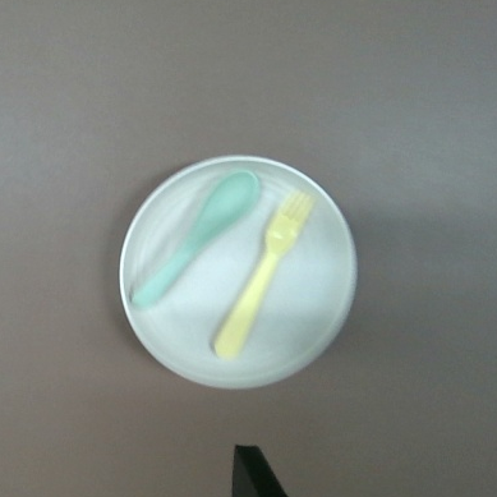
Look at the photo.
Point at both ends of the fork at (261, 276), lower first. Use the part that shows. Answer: (221, 357) and (303, 192)
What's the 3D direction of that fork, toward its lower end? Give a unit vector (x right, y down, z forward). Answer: [-0.42, 0.91, -0.04]
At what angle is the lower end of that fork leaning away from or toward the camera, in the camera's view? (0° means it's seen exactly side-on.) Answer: 0°
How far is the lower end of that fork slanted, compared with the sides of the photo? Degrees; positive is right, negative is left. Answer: -26
